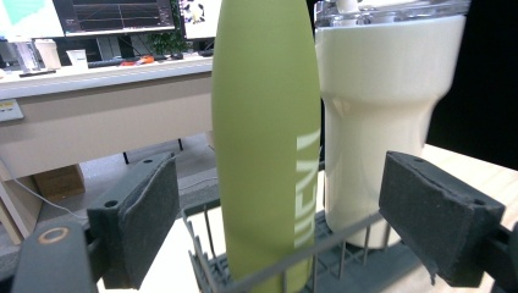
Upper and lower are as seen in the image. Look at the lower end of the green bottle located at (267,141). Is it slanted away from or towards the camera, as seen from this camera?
Away from the camera.
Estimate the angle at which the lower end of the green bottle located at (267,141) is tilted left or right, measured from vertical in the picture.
0 degrees.
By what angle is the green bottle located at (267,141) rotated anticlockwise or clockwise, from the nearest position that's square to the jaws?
1 degree anticlockwise.
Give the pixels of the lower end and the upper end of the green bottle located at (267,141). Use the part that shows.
(266,279) and (267,0)
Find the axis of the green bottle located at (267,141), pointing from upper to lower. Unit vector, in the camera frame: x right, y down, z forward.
x=0.01, y=0.93, z=0.37
